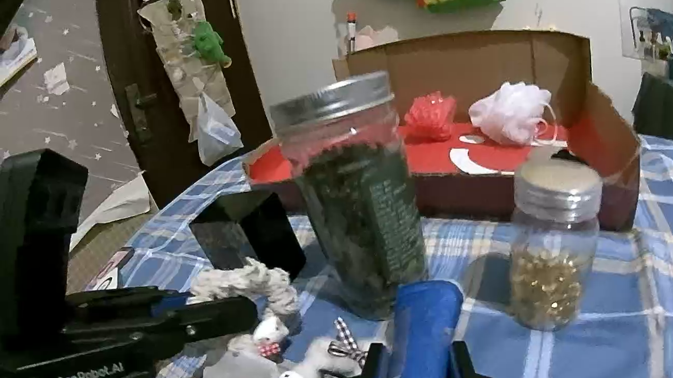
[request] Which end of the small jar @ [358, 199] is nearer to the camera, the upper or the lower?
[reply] Upper
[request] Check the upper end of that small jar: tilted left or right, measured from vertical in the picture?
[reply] Left
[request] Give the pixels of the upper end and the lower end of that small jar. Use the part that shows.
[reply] [326, 84] and [395, 314]
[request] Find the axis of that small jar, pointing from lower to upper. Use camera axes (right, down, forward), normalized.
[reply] (-0.30, -0.89, -0.34)
